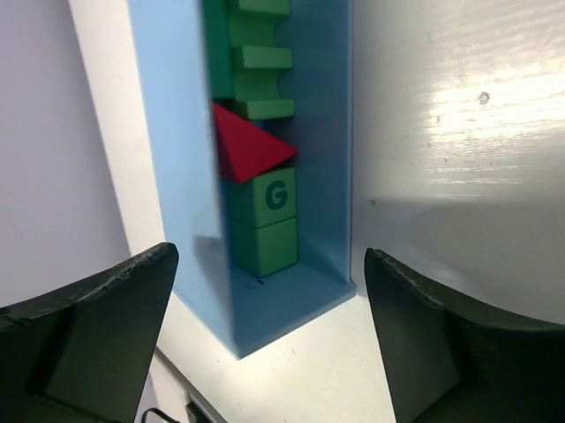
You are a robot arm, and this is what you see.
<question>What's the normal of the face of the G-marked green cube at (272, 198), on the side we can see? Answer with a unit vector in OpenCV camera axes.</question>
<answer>x=0.65, y=0.18, z=-0.74</answer>
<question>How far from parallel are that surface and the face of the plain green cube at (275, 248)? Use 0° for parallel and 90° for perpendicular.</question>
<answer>2°</answer>
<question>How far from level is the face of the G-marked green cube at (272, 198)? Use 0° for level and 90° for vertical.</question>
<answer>89°</answer>
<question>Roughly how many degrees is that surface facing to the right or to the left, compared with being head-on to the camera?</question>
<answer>39° to the right</answer>
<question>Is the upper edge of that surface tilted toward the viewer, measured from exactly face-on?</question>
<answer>Yes</answer>
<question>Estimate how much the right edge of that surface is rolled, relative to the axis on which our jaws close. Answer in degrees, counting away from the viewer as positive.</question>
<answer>41</answer>
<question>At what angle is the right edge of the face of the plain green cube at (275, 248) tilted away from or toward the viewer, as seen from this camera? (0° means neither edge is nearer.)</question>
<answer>39° away from the viewer</answer>
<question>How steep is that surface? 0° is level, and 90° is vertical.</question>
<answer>90°</answer>
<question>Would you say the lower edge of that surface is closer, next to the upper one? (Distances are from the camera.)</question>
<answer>No</answer>
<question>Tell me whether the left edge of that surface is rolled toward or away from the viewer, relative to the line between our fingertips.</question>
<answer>Toward the viewer</answer>
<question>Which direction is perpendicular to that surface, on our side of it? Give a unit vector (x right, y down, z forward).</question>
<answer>x=0.63, y=0.16, z=-0.76</answer>
